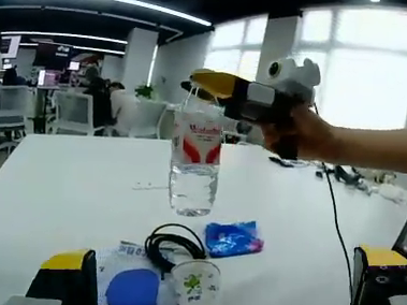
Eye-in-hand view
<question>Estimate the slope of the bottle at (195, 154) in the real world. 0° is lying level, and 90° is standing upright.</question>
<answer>80 degrees.</answer>
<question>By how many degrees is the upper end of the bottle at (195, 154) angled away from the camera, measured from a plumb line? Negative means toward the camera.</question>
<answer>10</answer>
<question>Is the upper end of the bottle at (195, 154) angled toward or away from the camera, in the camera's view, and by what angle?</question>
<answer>6 degrees toward.</answer>
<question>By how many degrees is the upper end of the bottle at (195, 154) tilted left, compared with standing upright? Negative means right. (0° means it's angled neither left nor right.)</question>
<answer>4</answer>
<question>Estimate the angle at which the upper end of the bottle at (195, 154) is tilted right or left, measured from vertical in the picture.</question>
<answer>7 degrees right.</answer>
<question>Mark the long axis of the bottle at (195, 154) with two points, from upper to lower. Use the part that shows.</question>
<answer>(203, 93) and (188, 215)</answer>
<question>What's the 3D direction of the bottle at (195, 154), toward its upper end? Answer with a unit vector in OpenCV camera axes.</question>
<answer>x=0.12, y=-0.99, z=-0.08</answer>
